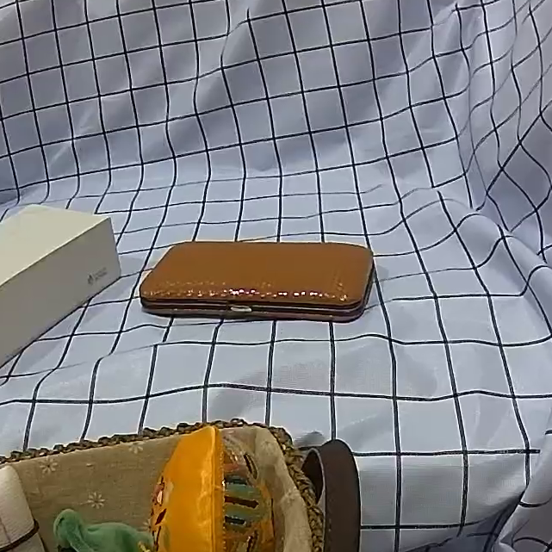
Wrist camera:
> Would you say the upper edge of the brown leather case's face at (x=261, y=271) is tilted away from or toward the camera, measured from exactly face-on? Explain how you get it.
Normal (right, down, forward): (-0.10, -0.85, -0.52)
Result: away
